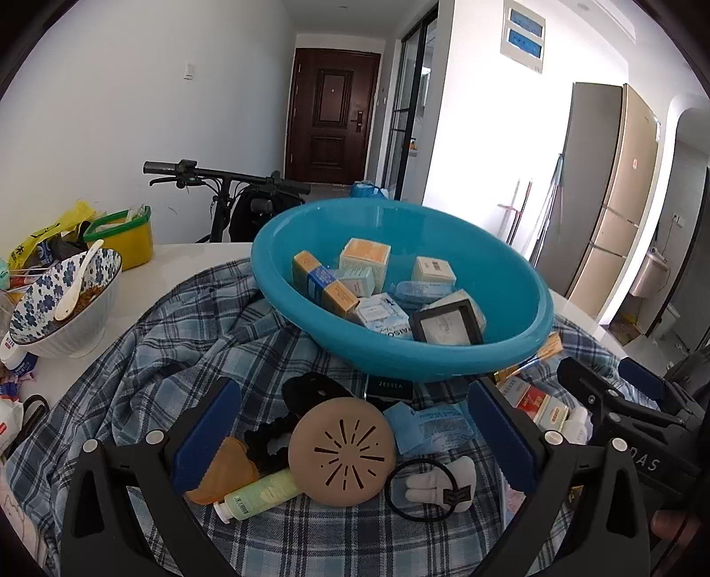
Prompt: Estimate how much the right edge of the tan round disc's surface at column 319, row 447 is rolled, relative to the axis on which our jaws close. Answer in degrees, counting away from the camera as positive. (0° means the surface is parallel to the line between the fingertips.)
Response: 26

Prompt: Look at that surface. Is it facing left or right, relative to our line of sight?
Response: Right.

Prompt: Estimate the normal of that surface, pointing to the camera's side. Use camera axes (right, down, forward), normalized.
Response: [0.46, -0.36, -0.81]

